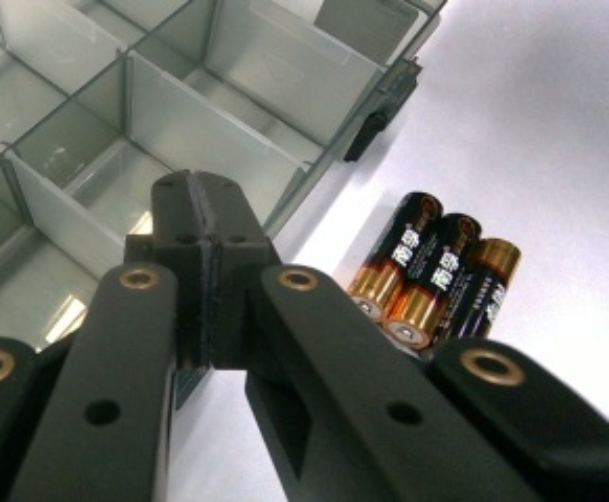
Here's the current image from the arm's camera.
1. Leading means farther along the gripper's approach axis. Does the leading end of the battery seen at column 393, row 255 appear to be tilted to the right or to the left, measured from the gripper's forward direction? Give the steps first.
Ends: upper column 428, row 194; lower column 360, row 312
Axis, lower to upper (right, down, forward): (0.47, -0.73, 0.50)
Fingers: (-0.28, -0.30, 0.91)
Result: right
